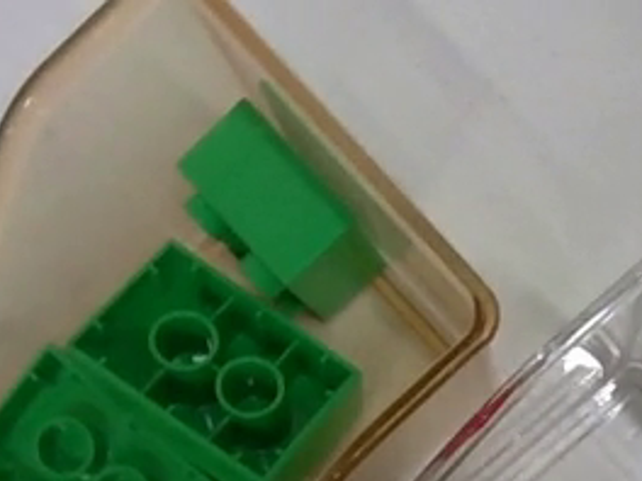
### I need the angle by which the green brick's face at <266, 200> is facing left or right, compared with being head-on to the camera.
Left by 18°

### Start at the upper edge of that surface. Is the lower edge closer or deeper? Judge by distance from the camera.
Closer

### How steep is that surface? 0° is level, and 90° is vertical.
0°

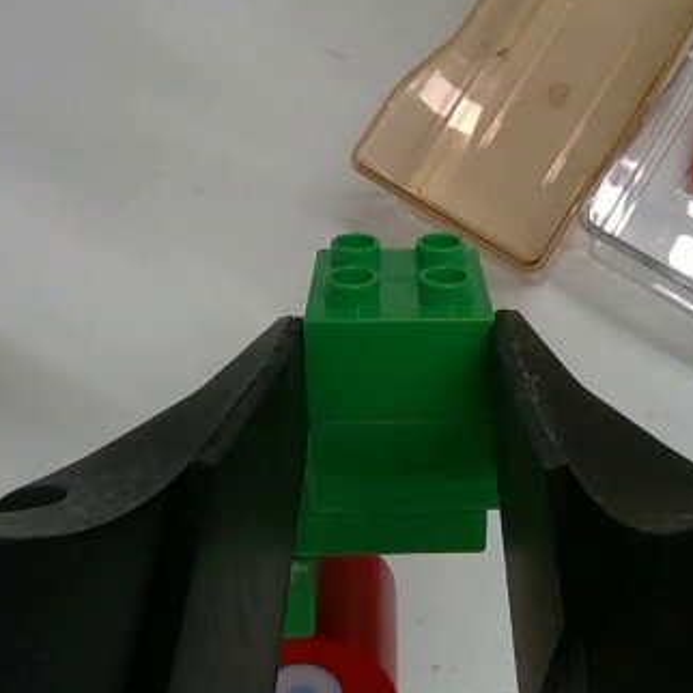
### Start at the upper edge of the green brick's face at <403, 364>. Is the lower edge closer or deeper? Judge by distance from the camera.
Deeper

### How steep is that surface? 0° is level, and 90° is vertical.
35°

